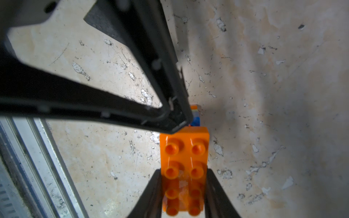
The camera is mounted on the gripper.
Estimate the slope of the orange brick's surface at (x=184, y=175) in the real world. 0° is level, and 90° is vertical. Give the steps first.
Normal (right, down, forward): (-0.08, 0.24, -0.97)
Up: (-0.12, 0.18, -0.98)
Result: 4°
